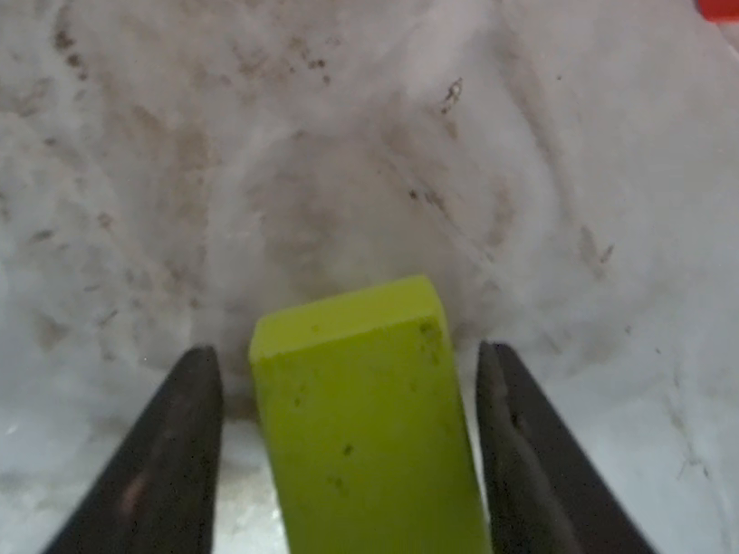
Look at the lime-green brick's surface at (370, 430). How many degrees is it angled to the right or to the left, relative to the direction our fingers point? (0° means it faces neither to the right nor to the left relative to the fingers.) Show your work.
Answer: Normal (right, down, forward): x=0.07, y=0.23, z=-0.97
Fingers: x=-0.03, y=-0.73, z=0.69
Result: 3° right
